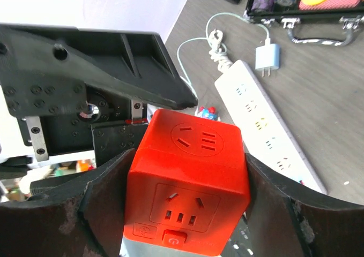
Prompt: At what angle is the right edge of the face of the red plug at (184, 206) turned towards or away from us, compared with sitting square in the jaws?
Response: towards us by 3 deg

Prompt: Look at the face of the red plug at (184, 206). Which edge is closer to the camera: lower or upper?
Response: the upper edge

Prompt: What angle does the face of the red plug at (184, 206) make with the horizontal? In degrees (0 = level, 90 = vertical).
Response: 51 deg

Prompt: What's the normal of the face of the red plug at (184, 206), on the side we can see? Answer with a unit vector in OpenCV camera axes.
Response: (-0.10, 0.49, -0.86)

